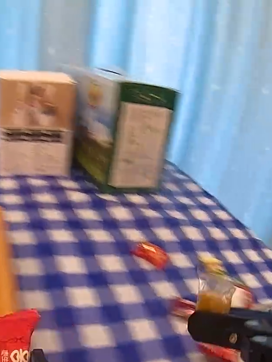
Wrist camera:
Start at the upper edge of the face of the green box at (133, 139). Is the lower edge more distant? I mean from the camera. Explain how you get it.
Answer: Normal (right, down, forward): [0.46, 0.44, -0.77]
Result: yes
